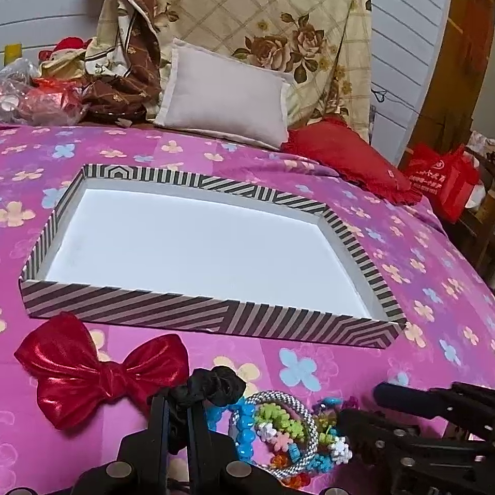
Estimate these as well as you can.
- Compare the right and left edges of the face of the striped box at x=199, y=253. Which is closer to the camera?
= the left edge
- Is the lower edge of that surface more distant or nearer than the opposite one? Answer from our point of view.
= nearer
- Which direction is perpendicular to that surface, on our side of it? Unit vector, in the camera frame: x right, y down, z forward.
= [0.31, -0.80, -0.52]
